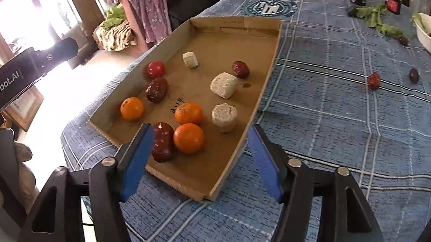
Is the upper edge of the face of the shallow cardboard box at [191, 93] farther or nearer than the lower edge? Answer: Farther
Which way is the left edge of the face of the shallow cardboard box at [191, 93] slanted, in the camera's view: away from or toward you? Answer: Away
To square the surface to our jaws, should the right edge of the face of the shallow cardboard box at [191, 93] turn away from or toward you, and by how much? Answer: Turn it 15 deg away from me
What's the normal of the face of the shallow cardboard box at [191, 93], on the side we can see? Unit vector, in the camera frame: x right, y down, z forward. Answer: x=-0.19, y=-0.55, z=-0.82
